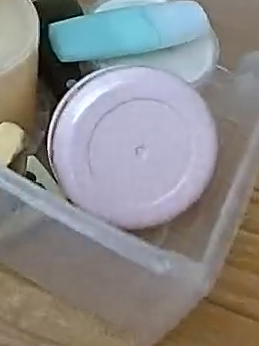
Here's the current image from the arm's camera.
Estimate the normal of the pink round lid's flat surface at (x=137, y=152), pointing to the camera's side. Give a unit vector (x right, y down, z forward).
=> x=0.24, y=0.17, z=-0.96
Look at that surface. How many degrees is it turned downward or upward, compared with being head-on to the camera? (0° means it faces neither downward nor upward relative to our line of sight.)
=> downward by 8 degrees
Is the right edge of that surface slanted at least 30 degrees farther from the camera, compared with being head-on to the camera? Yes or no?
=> no
